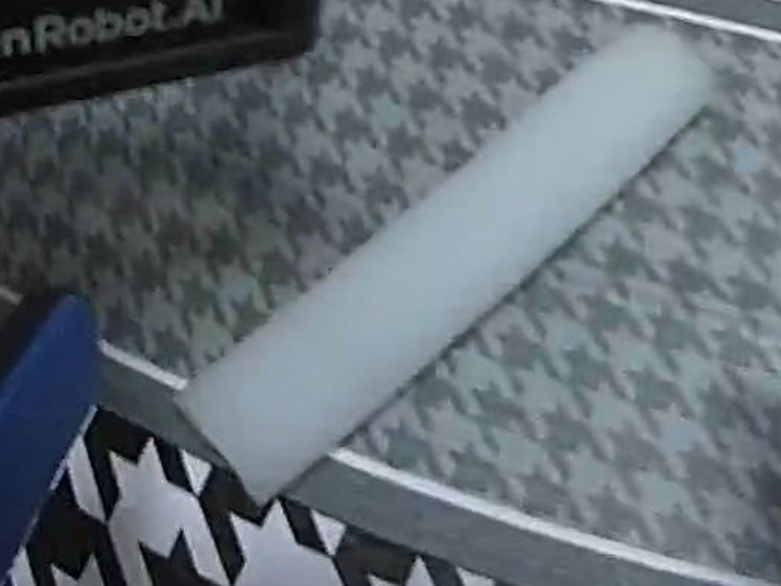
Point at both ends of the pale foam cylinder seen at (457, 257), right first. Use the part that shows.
(688, 46) and (218, 456)
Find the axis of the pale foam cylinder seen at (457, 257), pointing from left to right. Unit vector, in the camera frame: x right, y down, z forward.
(0.75, -0.64, 0.16)
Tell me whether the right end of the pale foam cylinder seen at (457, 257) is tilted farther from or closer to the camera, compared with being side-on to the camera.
farther from the camera
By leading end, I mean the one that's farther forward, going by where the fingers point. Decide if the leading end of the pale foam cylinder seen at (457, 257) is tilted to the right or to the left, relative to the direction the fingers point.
to the right
